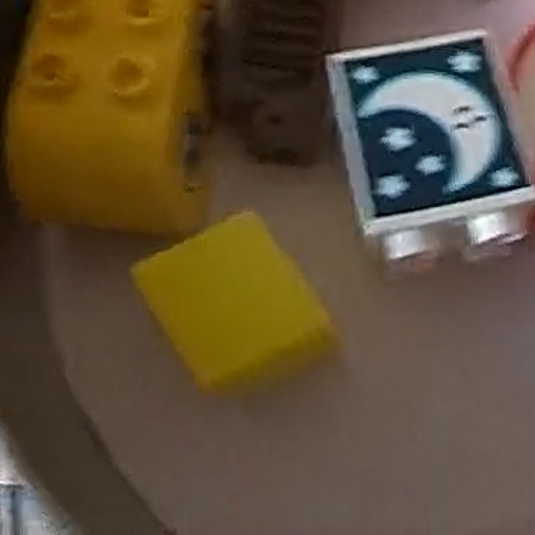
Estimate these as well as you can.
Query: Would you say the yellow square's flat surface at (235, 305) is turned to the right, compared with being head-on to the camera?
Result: No
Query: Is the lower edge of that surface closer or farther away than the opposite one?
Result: Closer
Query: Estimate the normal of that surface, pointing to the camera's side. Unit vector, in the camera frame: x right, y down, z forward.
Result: (-0.11, -0.27, -0.96)
